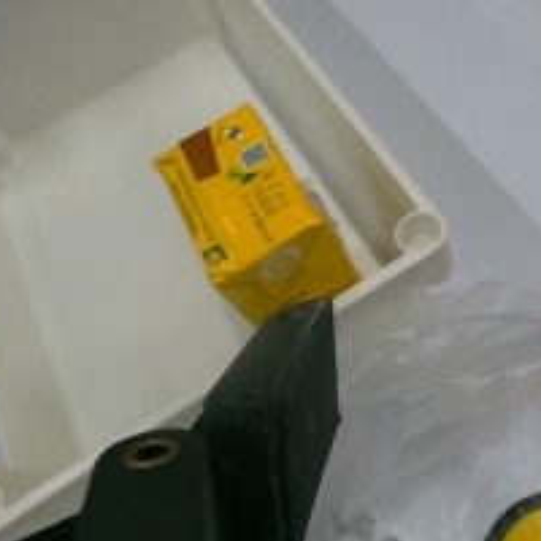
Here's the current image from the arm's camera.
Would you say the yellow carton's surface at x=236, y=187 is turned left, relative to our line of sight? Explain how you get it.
Normal (right, down, forward): [-0.40, -0.50, -0.77]
Result: Yes
